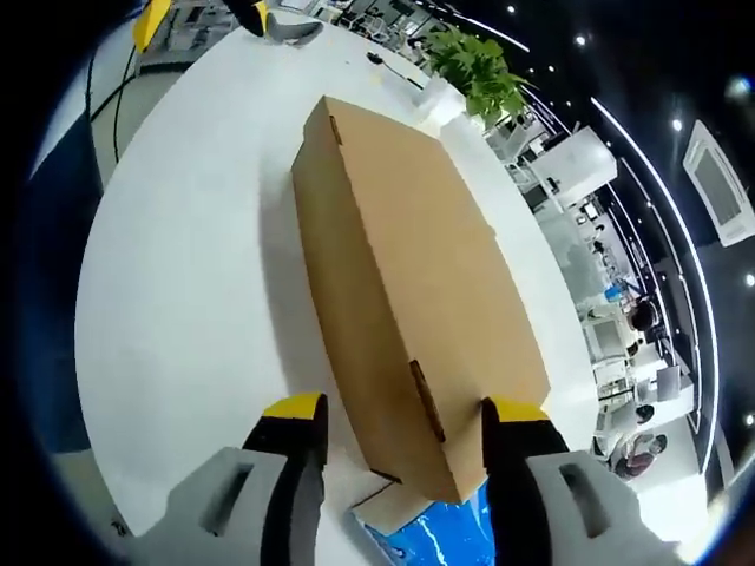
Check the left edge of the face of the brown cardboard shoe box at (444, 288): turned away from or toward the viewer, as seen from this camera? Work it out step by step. Normal (right, down, forward): x=0.51, y=-0.41, z=-0.76
Result: Toward the viewer
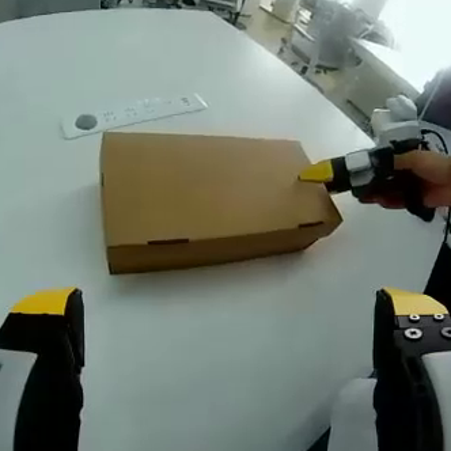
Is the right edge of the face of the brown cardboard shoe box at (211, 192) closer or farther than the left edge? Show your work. Normal (right, down, forward): x=0.31, y=-0.49, z=-0.81
Result: Farther
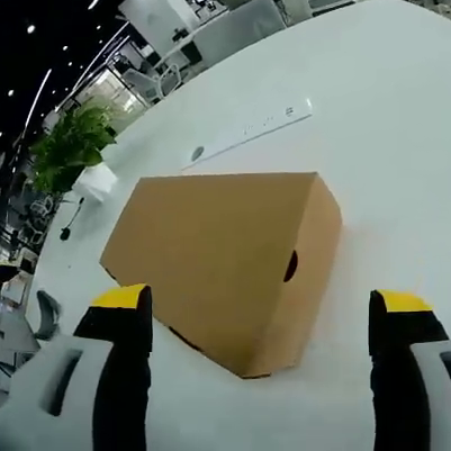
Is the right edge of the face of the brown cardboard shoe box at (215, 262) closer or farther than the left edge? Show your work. Normal (right, down, forward): x=-0.57, y=-0.44, z=-0.70
Result: Closer
